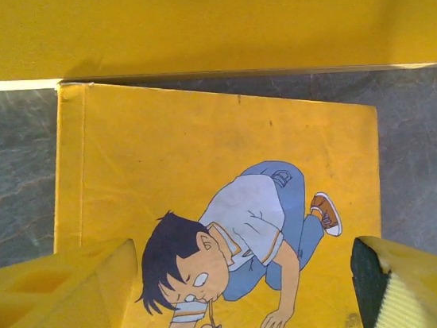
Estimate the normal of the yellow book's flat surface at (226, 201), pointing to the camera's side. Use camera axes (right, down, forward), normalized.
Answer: [0.35, 0.03, -0.94]
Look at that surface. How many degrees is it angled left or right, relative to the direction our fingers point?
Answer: right by 28 degrees
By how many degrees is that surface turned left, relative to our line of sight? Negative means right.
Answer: -22
